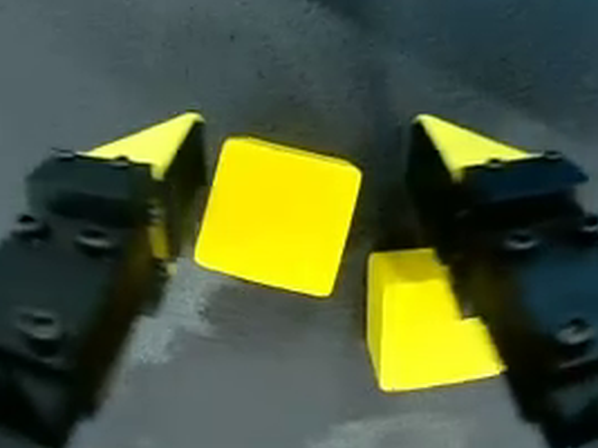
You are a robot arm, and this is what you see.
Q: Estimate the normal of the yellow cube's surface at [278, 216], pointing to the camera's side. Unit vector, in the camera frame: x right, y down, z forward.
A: [-0.02, 0.22, -0.98]
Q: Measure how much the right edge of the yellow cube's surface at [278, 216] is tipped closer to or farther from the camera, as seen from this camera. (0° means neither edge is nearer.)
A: closer by 3°
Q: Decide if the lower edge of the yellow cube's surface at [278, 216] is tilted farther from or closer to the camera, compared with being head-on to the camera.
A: farther
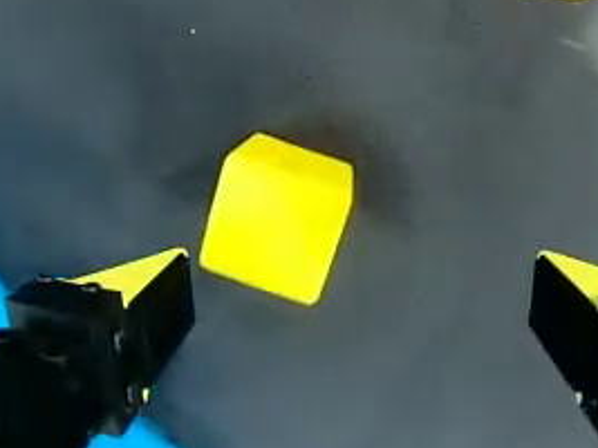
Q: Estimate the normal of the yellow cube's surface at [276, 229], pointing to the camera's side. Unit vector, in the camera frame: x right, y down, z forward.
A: [-0.04, 0.29, -0.96]
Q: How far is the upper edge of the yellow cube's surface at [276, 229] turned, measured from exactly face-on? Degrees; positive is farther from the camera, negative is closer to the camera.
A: -18
